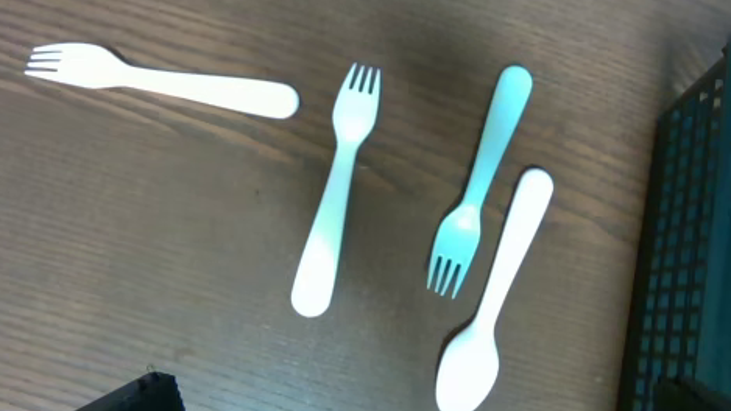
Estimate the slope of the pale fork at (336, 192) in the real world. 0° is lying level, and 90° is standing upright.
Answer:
2 degrees
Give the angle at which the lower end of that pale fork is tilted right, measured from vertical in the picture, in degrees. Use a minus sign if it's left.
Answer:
-14
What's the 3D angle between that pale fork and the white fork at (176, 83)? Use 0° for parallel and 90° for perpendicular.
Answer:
87 degrees
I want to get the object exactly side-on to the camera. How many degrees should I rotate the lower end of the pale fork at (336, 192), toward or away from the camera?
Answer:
Turn it 13 degrees away from the camera
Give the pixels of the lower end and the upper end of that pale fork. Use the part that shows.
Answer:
(306, 316) and (366, 66)
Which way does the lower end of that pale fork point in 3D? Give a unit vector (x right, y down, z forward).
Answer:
(-0.22, 0.96, -0.20)
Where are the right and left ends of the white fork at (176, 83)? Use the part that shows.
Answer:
(298, 106) and (26, 56)
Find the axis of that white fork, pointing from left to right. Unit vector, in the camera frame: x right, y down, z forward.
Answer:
(0.99, 0.17, 0.00)
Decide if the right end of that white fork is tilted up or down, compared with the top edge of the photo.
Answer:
Down
